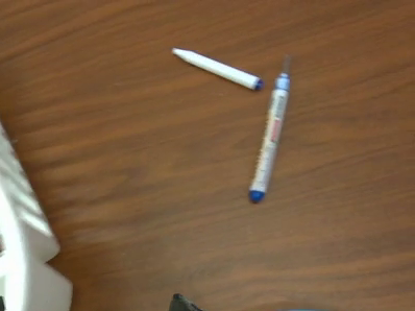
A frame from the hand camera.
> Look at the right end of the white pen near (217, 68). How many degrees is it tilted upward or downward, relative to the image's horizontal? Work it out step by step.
Ends: right (262, 86); left (172, 50)
Result: 22° down
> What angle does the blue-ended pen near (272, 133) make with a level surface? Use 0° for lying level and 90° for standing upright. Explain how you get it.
Ends: lower (257, 203); upper (288, 56)
Axis, upper to lower (right, down, forward): (-0.19, 0.91, -0.36)
Up: (-0.02, -0.35, -0.94)
Result: 1°
